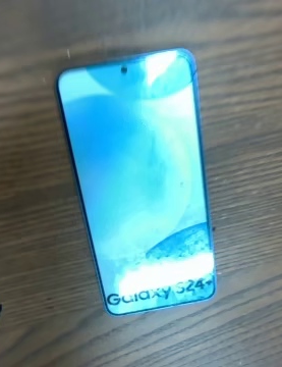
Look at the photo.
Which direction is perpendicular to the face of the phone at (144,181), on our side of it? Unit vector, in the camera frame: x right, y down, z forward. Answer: (0.07, 0.28, -0.96)
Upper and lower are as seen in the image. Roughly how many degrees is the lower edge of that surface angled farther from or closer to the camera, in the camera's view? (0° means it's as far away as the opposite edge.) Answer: 16° farther from the camera.
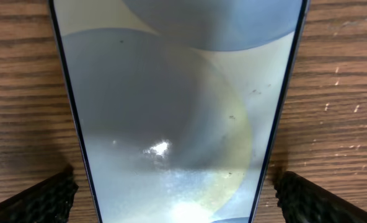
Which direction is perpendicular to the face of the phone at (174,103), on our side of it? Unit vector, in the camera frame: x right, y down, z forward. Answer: (0.09, 0.42, -0.90)
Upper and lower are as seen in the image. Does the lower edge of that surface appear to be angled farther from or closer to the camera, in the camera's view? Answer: Farther from the camera.
